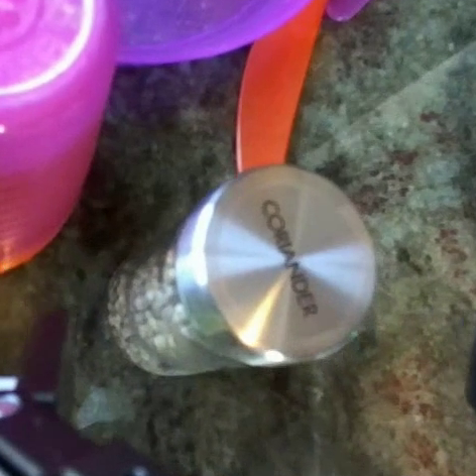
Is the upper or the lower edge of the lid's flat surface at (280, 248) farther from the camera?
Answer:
Upper
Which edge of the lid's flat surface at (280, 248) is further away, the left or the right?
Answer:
Right
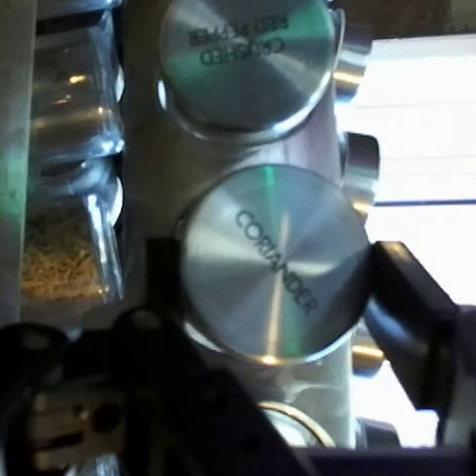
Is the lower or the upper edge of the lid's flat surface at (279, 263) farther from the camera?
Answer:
Upper
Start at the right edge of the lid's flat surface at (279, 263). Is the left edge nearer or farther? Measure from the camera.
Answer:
Nearer
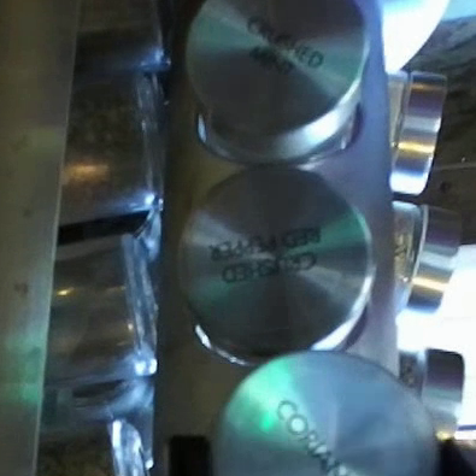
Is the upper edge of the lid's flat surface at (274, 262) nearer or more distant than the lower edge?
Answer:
More distant
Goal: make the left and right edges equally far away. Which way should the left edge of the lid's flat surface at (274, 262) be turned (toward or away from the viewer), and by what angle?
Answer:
0°
